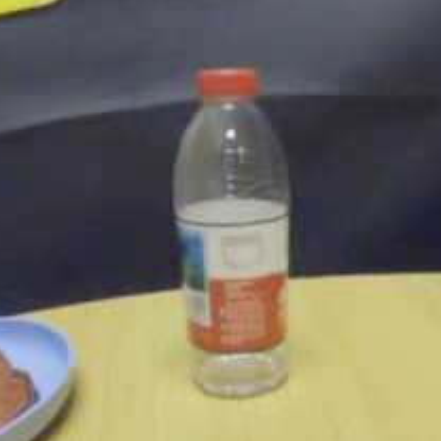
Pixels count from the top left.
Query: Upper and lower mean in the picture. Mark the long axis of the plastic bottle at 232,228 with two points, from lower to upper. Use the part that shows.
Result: 239,395 and 226,68
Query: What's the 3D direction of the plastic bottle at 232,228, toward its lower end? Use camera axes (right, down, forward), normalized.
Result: (0.04, 0.99, 0.15)
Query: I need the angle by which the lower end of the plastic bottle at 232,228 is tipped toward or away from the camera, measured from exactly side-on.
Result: 10° away.
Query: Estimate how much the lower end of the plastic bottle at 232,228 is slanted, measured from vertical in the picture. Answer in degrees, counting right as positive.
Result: 2
